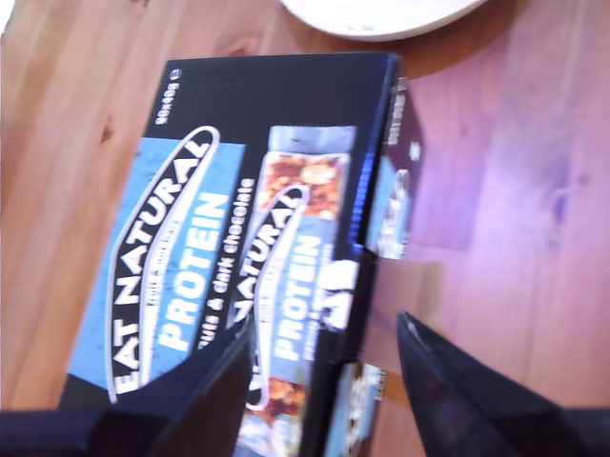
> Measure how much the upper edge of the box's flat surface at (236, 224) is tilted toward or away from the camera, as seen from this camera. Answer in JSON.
{"direction": "away", "degrees": 18}
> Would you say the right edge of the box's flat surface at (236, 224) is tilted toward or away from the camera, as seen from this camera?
Toward
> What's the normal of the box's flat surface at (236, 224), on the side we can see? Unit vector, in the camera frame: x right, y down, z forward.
x=-0.40, y=-0.25, z=-0.88
